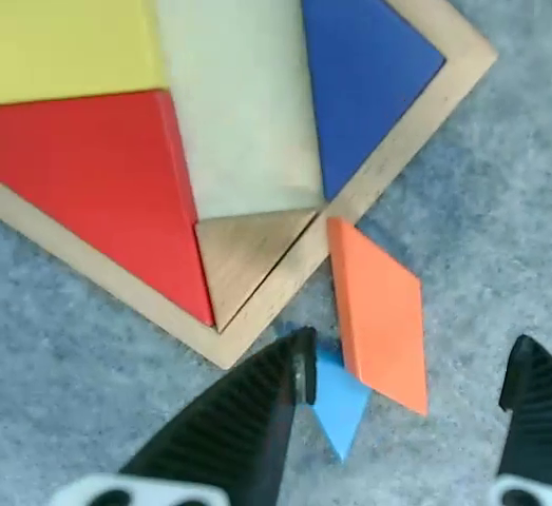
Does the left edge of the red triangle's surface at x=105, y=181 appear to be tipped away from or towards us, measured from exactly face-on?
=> Away from us
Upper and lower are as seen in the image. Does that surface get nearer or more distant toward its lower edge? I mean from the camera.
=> More distant
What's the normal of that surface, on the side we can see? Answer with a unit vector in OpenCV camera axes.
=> (-0.13, 0.32, -0.94)
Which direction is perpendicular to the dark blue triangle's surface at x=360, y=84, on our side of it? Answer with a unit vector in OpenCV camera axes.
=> (-0.13, 0.31, -0.94)
